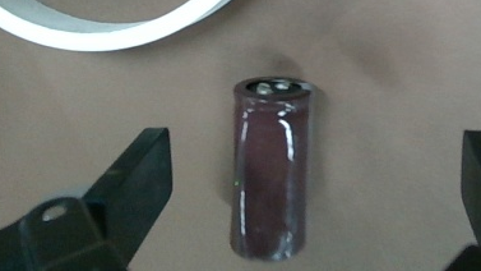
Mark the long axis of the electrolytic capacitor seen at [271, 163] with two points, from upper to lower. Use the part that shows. [275, 78] and [267, 260]
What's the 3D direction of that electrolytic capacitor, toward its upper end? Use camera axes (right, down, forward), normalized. [0.01, -0.93, -0.36]
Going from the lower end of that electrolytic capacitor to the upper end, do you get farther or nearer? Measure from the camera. Nearer.
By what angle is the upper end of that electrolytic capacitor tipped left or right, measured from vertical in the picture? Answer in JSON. {"direction": "right", "degrees": 3}
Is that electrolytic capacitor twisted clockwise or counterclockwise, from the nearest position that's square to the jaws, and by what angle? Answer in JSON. {"direction": "clockwise", "degrees": 4}
